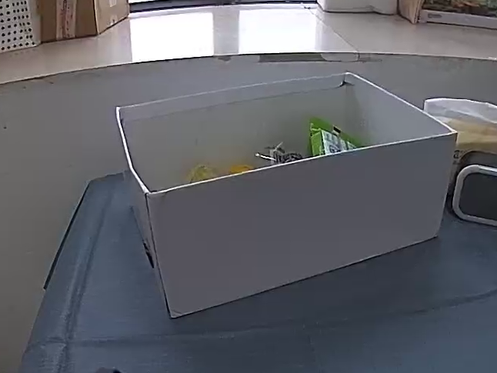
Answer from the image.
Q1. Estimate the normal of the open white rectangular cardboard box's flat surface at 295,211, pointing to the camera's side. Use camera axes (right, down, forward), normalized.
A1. x=0.35, y=0.45, z=-0.82

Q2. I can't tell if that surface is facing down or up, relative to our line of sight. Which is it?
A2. down

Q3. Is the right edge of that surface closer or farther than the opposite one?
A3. farther

